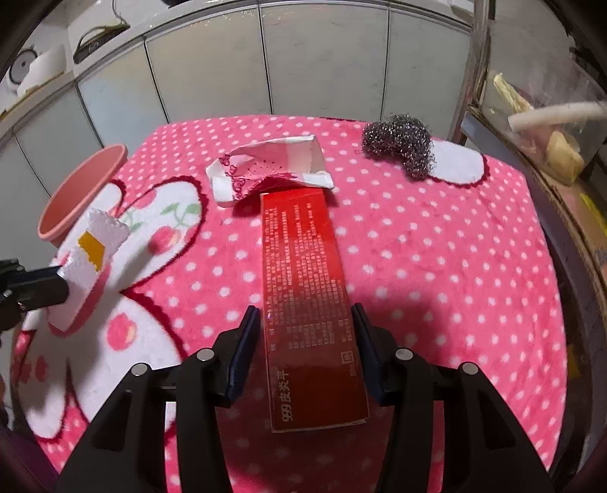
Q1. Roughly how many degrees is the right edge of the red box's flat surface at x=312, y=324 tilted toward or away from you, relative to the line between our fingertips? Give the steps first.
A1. Normal (right, down, forward): (-0.10, -0.57, -0.82)
Line between the fingertips: (1.00, 0.00, 0.00)
Result: 6° toward

